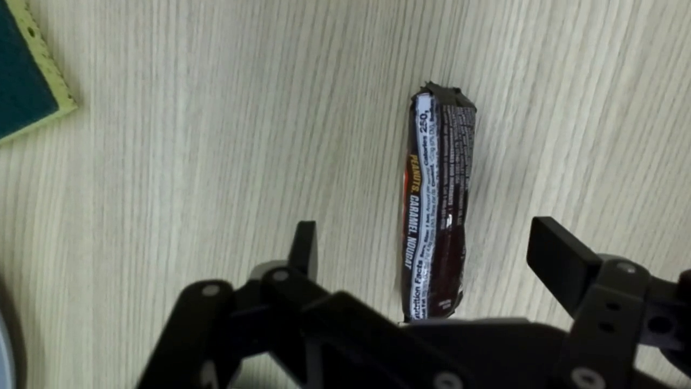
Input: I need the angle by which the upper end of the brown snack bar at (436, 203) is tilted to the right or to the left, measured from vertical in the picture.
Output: to the right by 5 degrees
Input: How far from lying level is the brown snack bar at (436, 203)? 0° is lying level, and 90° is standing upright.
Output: 1 degree
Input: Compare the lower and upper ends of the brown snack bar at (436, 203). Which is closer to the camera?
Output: the upper end
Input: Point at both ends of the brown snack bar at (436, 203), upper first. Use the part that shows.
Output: (446, 83) and (425, 324)
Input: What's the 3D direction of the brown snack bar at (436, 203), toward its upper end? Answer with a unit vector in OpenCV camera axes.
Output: [0.04, -0.98, -0.19]
